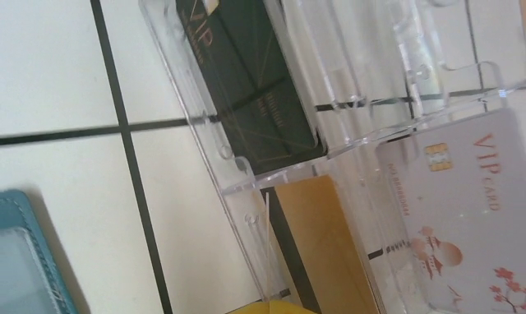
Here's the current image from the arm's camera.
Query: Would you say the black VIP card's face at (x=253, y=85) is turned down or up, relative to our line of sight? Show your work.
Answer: Normal (right, down, forward): (-0.71, 0.36, -0.60)
Result: Down.
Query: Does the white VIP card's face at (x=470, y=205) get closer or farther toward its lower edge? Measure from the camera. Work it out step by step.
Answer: Normal (right, down, forward): (-0.74, 0.15, -0.65)
Result: Farther.
